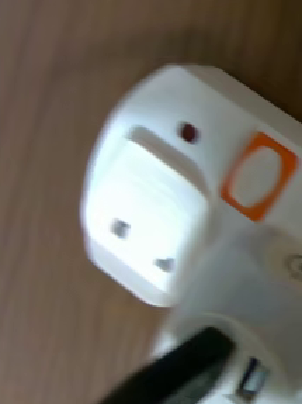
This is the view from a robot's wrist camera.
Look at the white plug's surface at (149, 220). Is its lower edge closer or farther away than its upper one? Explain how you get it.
Normal (right, down, forward): x=-0.73, y=0.21, z=-0.65
Result: Farther away.
